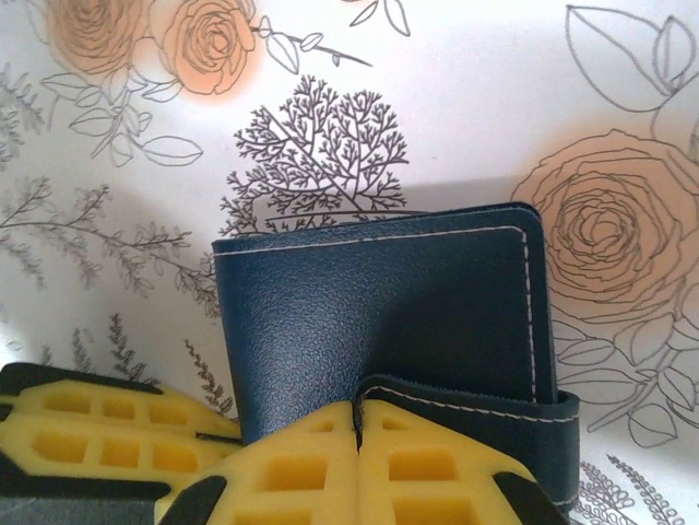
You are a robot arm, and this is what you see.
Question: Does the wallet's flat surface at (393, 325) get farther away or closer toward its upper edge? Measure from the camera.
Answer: closer

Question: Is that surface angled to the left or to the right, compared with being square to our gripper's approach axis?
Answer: left

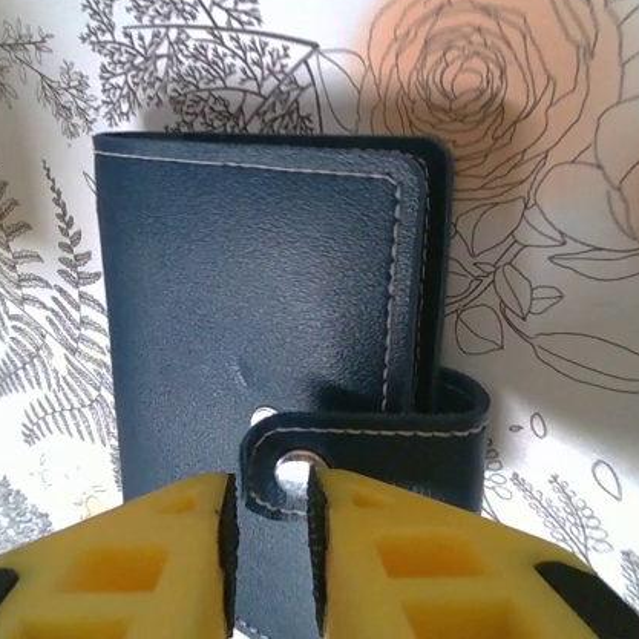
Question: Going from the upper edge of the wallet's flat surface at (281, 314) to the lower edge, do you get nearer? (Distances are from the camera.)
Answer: no

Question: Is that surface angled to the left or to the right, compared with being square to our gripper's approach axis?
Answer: left

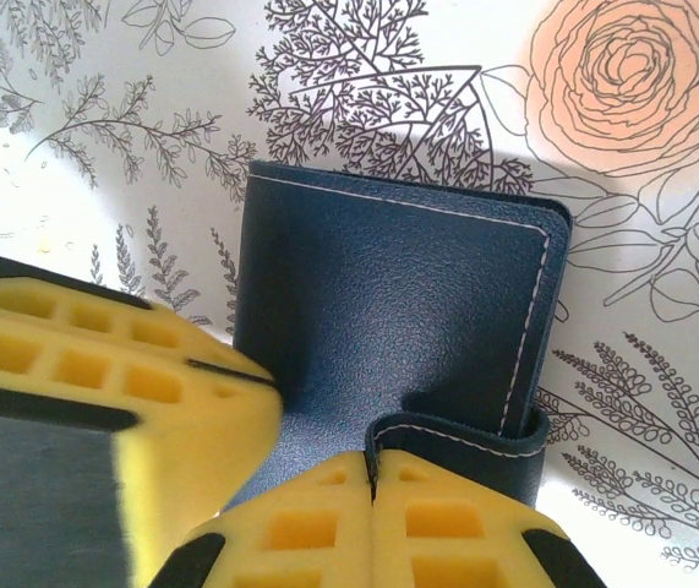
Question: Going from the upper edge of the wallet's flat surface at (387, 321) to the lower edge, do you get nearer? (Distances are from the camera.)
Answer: no

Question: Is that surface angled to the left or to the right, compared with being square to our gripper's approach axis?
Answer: left

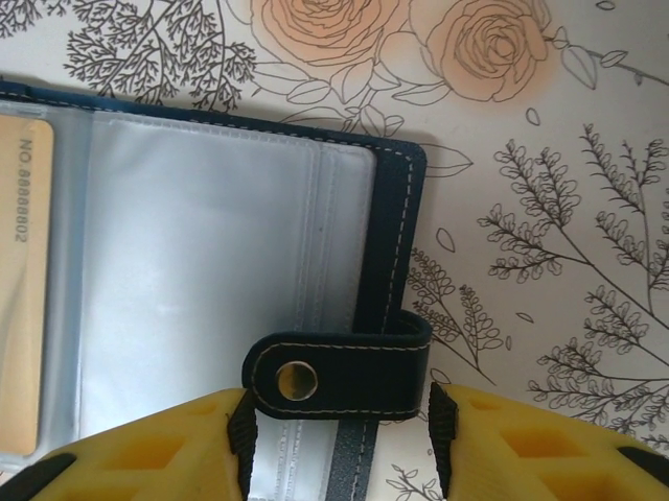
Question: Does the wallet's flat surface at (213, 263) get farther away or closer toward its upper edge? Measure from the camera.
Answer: closer

